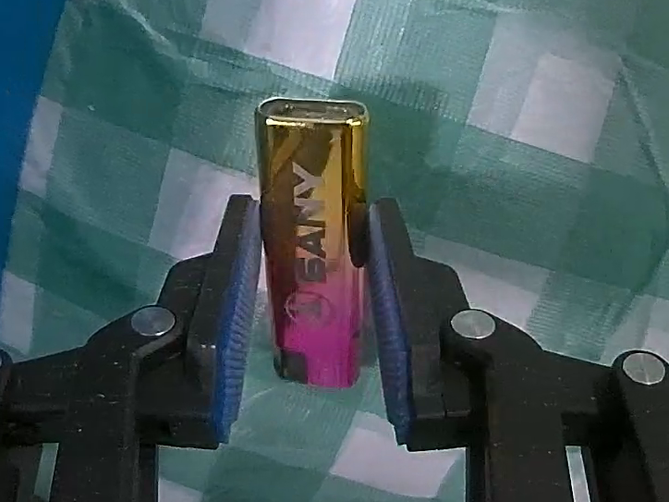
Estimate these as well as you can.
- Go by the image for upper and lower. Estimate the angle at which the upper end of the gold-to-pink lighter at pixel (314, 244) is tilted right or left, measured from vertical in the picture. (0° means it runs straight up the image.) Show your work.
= Ends: upper (304, 96); lower (324, 390)
Result: left by 4°
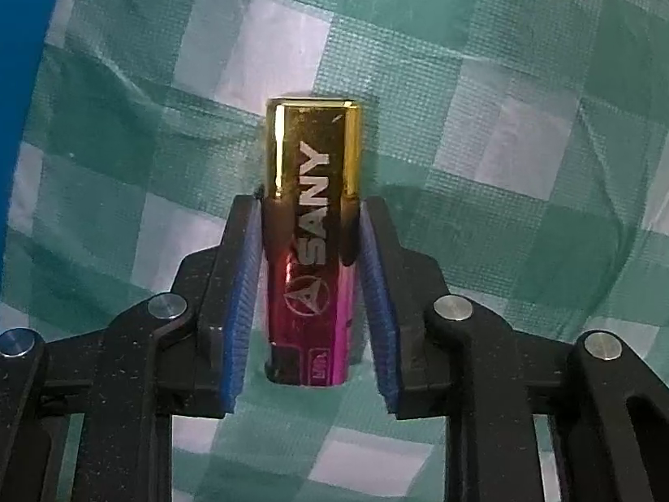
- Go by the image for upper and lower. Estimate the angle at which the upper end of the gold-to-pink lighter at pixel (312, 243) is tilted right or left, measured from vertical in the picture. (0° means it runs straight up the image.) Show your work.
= Ends: upper (315, 97); lower (309, 387)
Result: right by 1°
